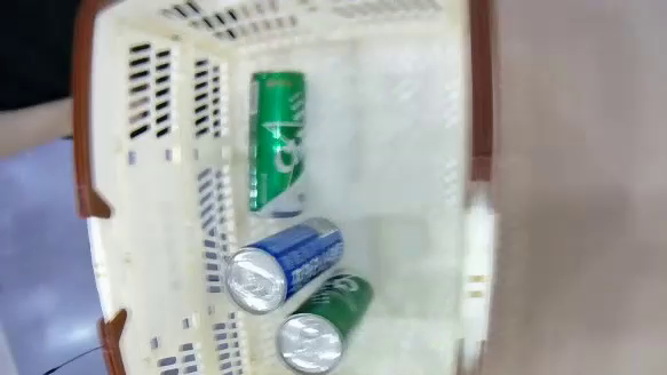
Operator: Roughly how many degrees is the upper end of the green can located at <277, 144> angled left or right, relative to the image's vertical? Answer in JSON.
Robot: {"direction": "right", "degrees": 1}
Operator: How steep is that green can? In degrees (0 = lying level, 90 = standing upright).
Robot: 2 degrees
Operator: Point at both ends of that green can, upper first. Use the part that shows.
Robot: <279, 72> and <277, 217>
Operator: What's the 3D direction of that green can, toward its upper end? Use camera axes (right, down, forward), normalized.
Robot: [0.02, -1.00, -0.05]
